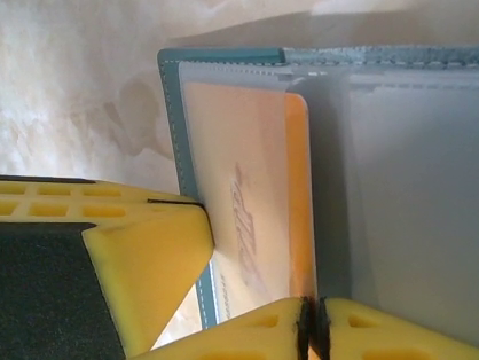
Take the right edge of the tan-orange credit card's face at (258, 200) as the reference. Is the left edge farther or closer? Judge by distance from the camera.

farther

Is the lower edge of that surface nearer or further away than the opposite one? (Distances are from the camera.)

further away

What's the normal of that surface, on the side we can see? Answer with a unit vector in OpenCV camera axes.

[-0.85, 0.22, -0.47]

